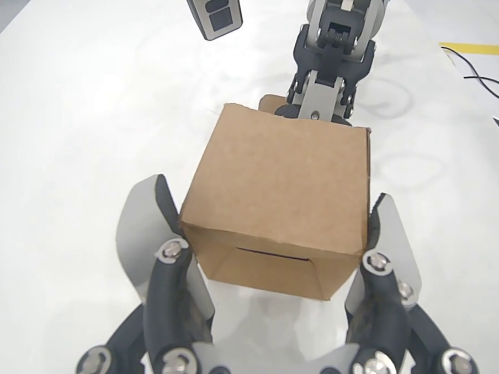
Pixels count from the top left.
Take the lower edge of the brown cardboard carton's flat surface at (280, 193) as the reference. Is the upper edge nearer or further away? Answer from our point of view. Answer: Further away
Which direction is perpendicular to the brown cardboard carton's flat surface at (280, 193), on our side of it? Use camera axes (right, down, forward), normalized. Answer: (-0.05, -0.54, -0.84)
